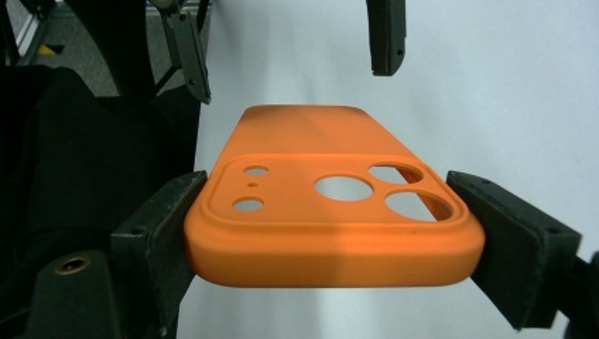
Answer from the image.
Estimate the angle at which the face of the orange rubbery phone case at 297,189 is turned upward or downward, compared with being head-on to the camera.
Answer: upward by 59°
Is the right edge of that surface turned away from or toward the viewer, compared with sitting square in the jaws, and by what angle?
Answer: away from the viewer by 1°
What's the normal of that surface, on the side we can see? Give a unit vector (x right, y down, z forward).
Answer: x=0.03, y=-0.89, z=-0.46
